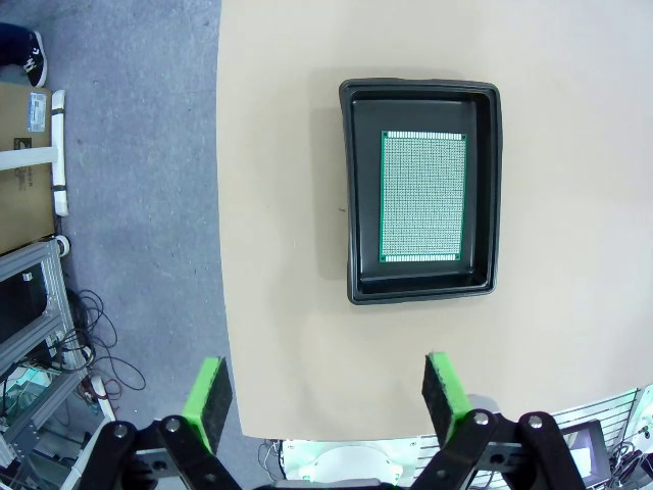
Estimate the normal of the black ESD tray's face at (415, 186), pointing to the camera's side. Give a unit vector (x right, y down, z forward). (0.01, 0.26, -0.97)
